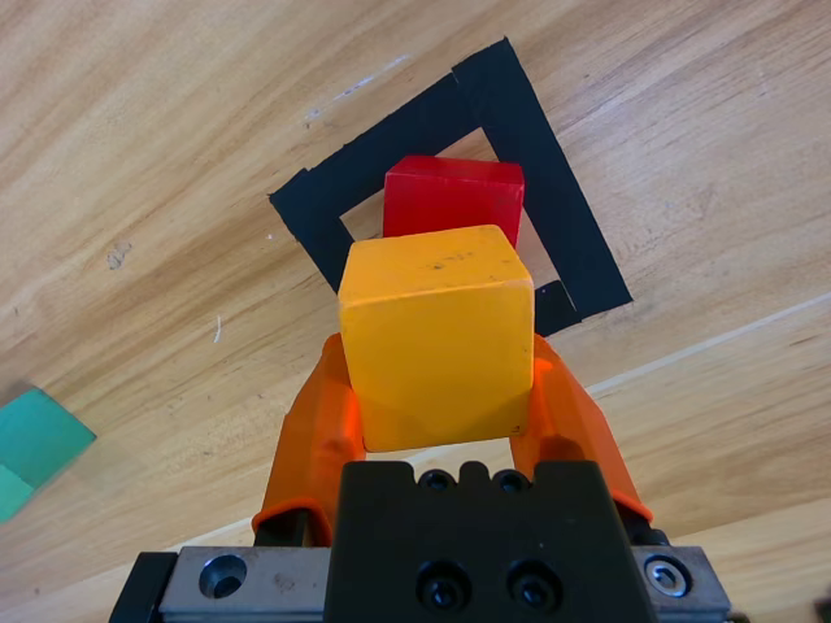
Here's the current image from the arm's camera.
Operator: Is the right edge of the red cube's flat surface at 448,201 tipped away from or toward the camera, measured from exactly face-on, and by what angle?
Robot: 8° toward the camera.
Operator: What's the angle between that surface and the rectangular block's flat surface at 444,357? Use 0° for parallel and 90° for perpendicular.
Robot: 11°.
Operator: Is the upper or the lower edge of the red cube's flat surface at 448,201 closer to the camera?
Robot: The upper edge.
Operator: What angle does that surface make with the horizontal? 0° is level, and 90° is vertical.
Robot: 3°.
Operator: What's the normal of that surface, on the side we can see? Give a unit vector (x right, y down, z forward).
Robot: [-0.19, 0.44, -0.88]
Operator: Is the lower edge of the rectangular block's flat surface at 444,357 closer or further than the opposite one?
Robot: Further.
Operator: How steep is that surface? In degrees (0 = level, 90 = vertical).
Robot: 11°.
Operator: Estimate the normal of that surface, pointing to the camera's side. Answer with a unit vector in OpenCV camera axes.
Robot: [0.01, 0.45, -0.89]
